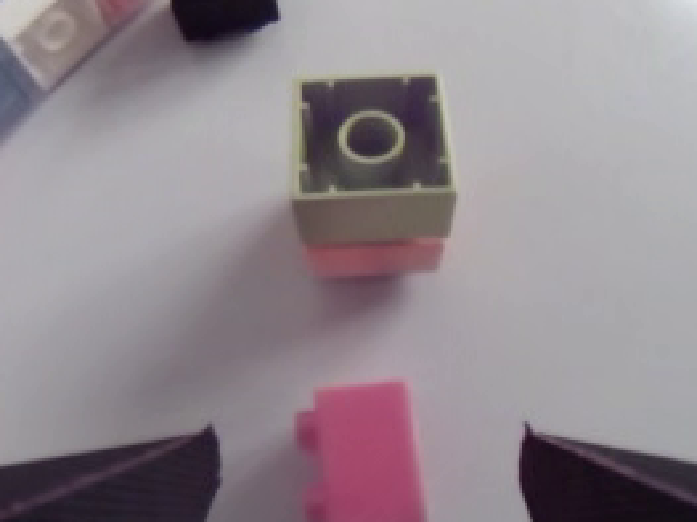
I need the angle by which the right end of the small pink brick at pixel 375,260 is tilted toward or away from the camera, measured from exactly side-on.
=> 5 degrees toward
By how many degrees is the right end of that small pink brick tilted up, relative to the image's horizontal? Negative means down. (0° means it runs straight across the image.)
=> 4
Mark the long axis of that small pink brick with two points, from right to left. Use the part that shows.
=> 444,255 and 306,265
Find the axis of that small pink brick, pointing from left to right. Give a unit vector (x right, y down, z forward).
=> [0.99, -0.07, -0.14]
